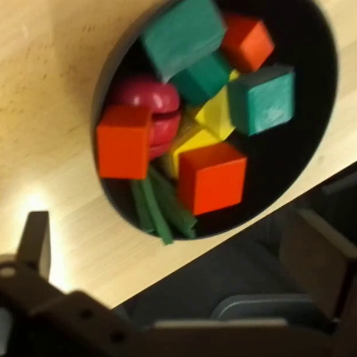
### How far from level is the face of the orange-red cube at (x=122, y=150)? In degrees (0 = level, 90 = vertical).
23 degrees

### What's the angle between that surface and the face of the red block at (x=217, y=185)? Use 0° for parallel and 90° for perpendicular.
20 degrees

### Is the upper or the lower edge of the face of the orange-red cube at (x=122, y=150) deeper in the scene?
Lower

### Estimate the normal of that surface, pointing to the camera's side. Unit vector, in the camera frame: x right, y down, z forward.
x=0.03, y=0.46, z=-0.89

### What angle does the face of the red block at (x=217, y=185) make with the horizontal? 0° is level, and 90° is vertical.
3 degrees

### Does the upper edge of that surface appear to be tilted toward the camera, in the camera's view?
Yep

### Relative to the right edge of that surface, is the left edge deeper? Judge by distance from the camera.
Nope

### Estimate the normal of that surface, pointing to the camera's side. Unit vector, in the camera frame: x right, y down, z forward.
x=0.38, y=0.44, z=-0.82

